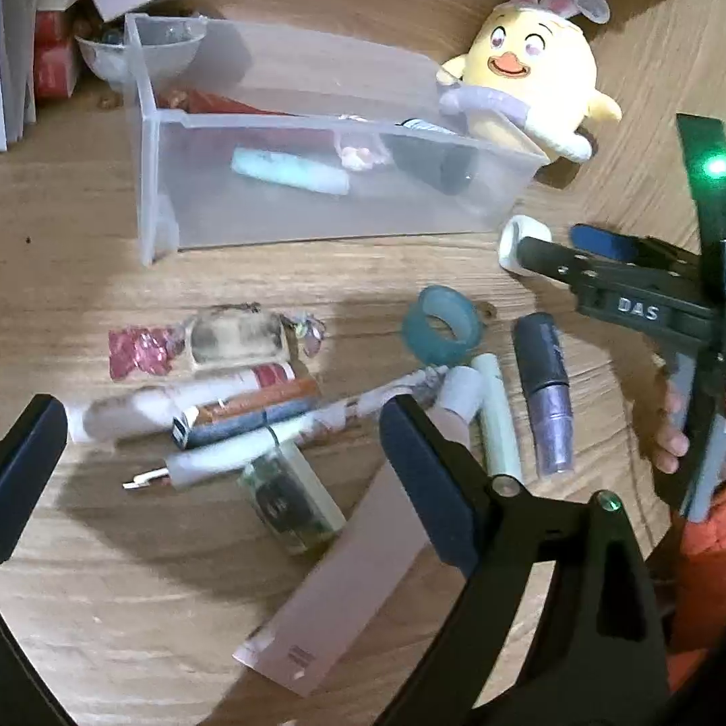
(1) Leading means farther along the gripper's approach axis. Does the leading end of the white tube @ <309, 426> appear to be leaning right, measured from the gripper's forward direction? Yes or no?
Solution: Yes
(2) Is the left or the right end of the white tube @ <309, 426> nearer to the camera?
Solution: Left
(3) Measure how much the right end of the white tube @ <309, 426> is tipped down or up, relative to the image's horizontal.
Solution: Up by 20°
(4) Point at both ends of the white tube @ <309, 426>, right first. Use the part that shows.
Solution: <446, 367> and <167, 471>
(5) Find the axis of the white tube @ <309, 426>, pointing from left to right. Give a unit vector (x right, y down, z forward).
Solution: [0.78, -0.27, 0.57]
